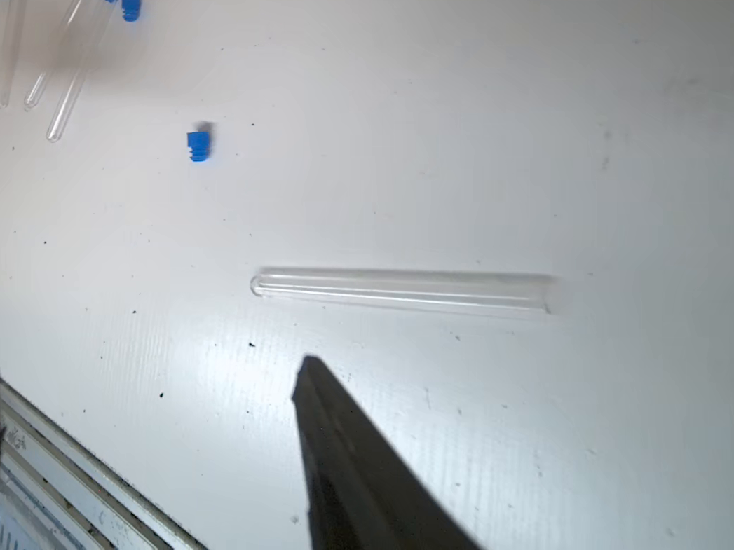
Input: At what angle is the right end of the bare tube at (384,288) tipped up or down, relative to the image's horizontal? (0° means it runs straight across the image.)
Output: 3 degrees down
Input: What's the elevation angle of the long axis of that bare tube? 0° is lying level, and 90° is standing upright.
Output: 0 degrees
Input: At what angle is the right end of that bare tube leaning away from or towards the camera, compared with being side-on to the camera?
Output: 13 degrees towards
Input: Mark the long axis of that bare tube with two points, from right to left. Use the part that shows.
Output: (555,298) and (251,280)
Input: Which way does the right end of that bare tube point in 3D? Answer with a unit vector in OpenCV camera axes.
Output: (0.97, -0.02, -0.24)
